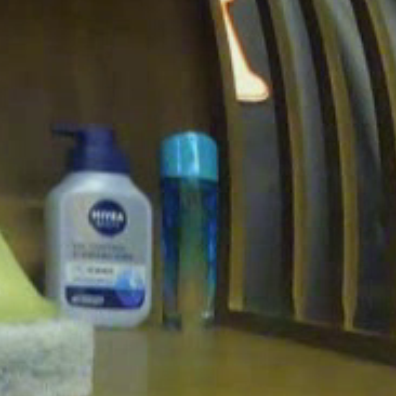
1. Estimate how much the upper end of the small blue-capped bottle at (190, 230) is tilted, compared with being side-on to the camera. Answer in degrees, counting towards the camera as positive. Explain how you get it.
Ends: upper (185, 132); lower (188, 329)
Axis, lower to upper (right, down, forward): [0.02, -0.99, 0.10]
Result: -3
